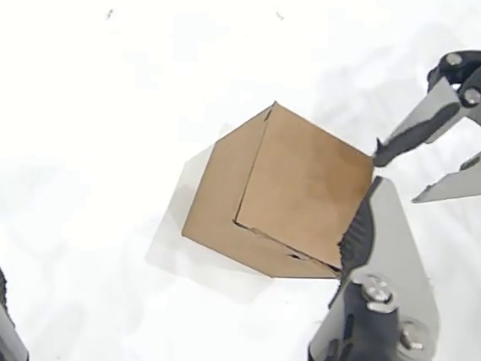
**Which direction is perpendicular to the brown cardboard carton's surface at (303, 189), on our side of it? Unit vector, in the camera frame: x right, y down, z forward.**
(0.45, -0.21, -0.87)

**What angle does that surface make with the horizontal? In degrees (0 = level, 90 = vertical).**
1°

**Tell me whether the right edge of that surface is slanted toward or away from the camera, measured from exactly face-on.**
away from the camera

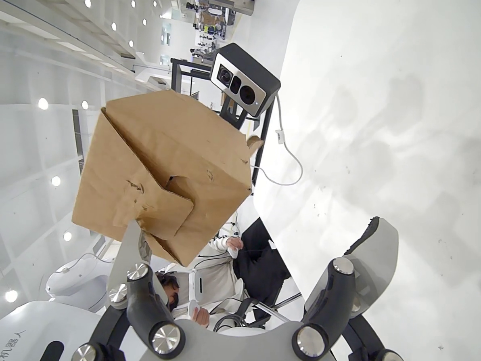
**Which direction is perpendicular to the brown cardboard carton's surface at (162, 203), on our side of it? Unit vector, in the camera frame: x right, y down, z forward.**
(-0.04, 0.49, -0.87)

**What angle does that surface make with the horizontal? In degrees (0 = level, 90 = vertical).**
81°

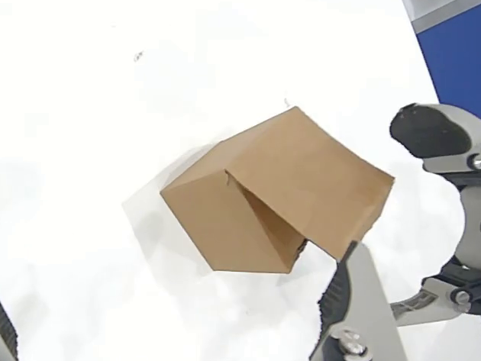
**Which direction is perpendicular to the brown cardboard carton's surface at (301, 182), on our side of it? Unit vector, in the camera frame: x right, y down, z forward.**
(0.35, -0.59, -0.73)

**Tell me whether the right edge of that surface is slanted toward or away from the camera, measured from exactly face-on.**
away from the camera

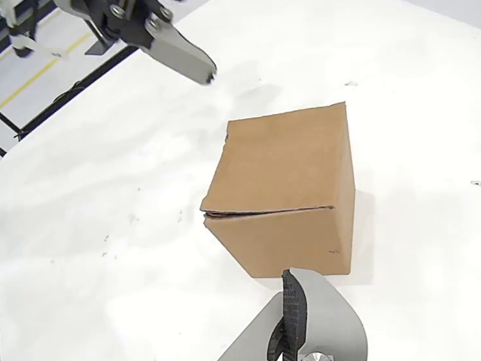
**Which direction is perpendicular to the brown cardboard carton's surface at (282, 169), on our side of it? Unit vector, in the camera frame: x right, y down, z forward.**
(-0.38, -0.67, -0.64)

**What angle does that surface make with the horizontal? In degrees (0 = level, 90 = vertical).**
3°

